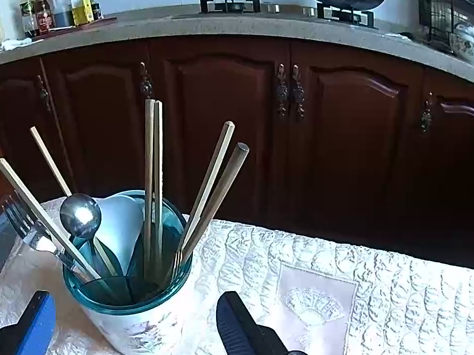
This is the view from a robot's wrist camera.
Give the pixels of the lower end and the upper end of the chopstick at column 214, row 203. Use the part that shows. column 181, row 262 and column 244, row 144
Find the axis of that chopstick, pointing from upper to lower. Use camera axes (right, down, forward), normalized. [-0.42, 0.76, 0.50]
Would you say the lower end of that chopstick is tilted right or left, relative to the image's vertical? left
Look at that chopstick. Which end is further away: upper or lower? lower
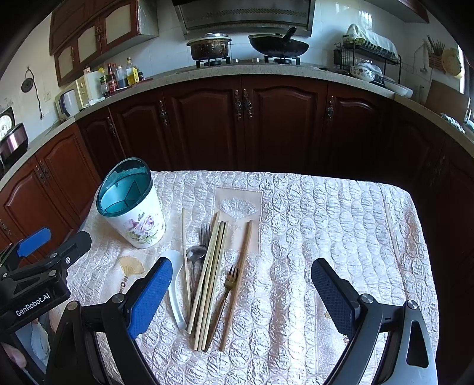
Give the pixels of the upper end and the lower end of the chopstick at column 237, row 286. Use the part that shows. column 251, row 219 and column 221, row 351
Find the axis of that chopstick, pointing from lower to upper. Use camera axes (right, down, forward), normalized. [0.20, -0.65, 0.74]
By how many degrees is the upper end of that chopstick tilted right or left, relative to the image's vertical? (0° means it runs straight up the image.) right by 13°
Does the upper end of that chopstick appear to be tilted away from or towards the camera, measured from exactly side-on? away
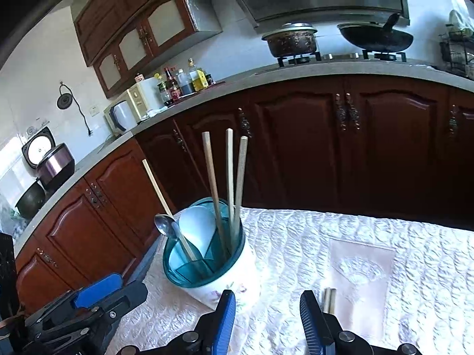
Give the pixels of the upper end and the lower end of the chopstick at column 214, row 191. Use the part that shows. column 205, row 131 and column 224, row 251
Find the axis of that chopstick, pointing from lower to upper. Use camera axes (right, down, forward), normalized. [-0.13, -0.98, -0.12]
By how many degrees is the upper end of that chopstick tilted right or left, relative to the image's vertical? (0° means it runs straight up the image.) left by 9°
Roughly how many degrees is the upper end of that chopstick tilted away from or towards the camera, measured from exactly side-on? towards by 10°
